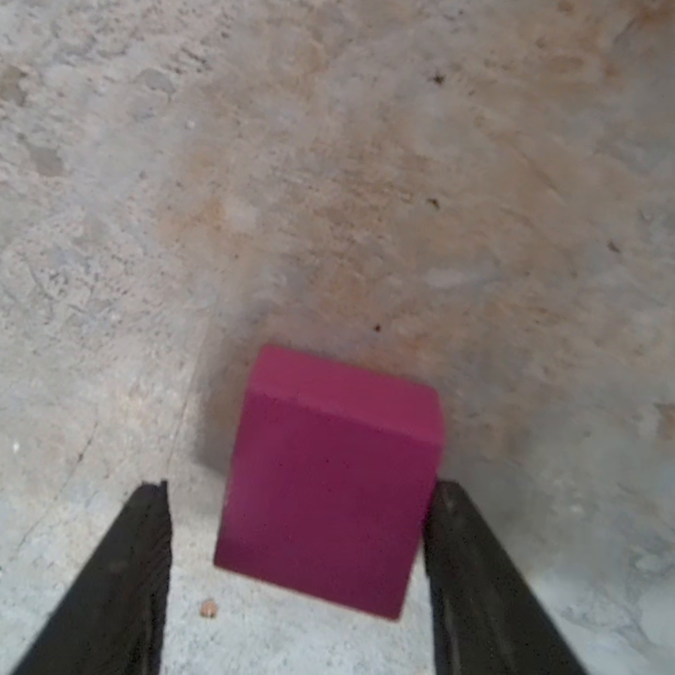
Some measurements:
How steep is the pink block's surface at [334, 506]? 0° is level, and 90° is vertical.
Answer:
0°
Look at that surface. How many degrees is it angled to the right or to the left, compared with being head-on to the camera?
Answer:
6° left
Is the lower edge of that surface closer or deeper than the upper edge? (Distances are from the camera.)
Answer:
deeper
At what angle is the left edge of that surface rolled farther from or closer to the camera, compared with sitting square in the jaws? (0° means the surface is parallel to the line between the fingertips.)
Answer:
9° farther
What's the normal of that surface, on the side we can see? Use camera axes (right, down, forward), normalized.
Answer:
[-0.08, 0.38, -0.92]
